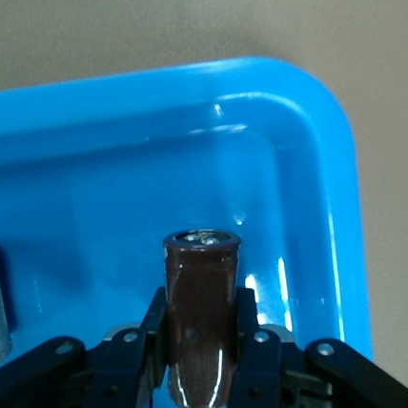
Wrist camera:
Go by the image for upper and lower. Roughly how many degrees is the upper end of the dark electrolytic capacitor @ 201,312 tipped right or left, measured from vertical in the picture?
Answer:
2 deg left
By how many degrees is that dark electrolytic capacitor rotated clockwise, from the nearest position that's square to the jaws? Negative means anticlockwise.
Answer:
0
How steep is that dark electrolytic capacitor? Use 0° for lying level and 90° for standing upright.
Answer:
3 deg
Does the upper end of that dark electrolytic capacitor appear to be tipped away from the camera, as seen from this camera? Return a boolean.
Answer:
false
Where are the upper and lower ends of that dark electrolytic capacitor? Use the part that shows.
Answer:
198,230 and 205,407
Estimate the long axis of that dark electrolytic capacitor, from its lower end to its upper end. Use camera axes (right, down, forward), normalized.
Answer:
x=-0.03, y=-0.99, z=-0.15
